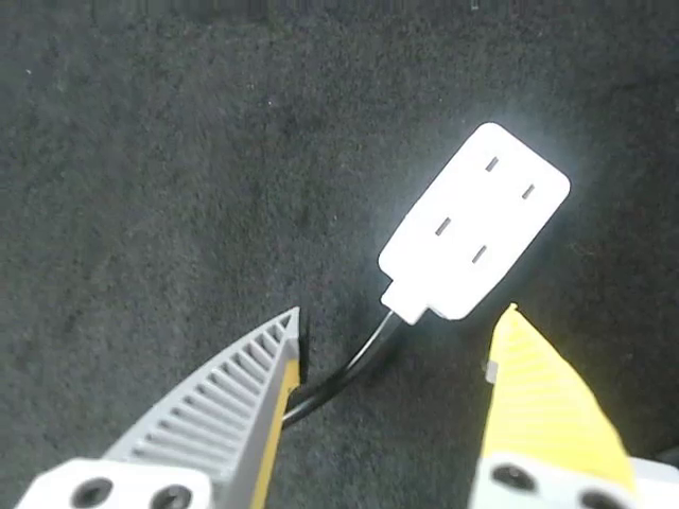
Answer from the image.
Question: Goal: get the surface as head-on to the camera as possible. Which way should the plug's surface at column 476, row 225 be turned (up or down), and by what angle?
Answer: Turn it 5° down.

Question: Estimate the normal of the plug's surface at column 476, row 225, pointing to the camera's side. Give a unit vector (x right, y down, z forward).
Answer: [-0.07, -0.04, -1.00]

